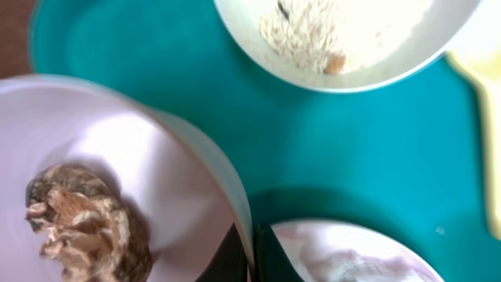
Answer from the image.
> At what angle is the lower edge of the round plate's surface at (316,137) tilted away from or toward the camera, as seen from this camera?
away by 12 degrees
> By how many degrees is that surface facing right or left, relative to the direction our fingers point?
left by 9 degrees
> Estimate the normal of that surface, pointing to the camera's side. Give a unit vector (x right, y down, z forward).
[-0.15, 0.22, -0.96]
